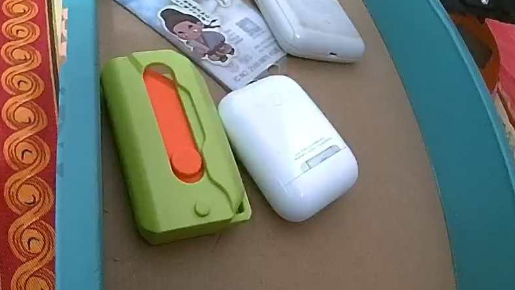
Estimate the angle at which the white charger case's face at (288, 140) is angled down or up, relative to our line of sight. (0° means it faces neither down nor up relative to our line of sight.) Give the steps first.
Normal (right, down, forward): x=0.31, y=-0.53, z=-0.79
Result: 35 deg up
